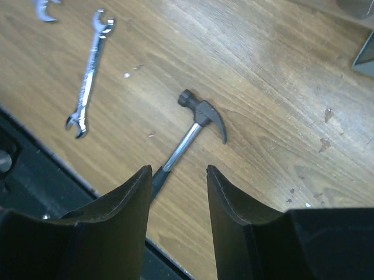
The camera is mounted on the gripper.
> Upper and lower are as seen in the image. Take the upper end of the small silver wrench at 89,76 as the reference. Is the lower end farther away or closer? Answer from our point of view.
farther away
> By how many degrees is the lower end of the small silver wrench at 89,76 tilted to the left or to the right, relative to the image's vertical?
15° to the left
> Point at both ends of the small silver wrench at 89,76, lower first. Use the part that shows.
73,137 and 106,10
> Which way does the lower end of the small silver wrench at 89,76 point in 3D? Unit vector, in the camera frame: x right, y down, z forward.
x=-0.37, y=0.89, z=0.28
